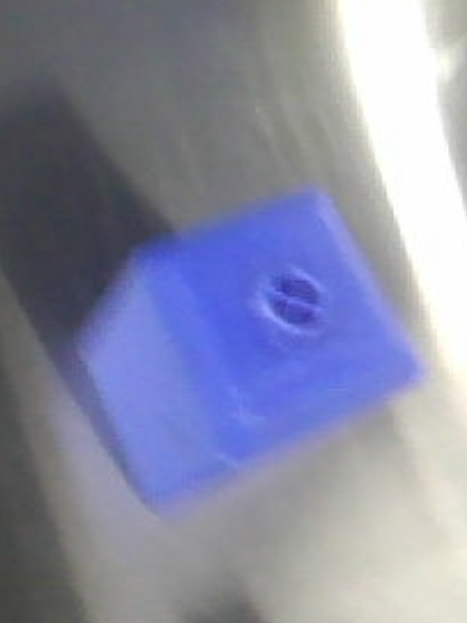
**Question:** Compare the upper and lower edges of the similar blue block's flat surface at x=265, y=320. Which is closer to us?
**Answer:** The lower edge

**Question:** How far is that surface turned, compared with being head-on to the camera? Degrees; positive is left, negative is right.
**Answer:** -15

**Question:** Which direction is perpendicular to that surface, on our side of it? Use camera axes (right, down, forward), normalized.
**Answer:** [0.23, -0.35, -0.91]

